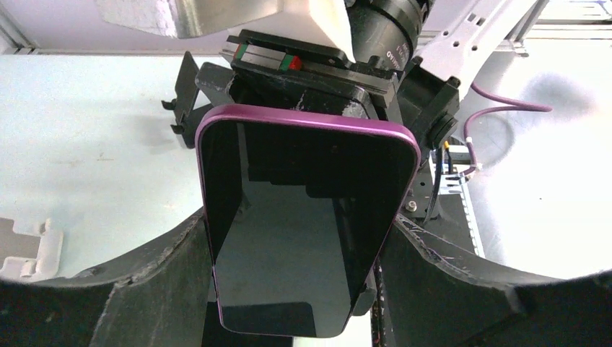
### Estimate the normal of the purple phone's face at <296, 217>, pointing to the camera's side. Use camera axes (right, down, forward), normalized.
(0.01, 0.61, -0.79)

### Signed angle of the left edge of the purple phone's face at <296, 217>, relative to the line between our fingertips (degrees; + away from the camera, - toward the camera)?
-1

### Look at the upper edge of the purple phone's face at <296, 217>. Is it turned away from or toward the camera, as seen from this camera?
toward

